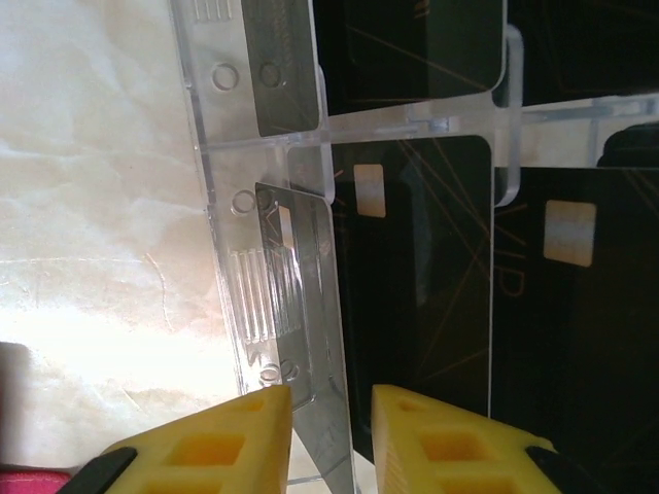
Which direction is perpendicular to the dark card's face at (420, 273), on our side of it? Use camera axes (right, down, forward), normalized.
(-0.73, 0.24, -0.64)

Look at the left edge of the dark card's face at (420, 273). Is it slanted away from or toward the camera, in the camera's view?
away

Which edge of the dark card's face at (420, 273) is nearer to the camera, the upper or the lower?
upper

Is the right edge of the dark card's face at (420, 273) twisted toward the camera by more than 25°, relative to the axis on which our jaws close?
yes

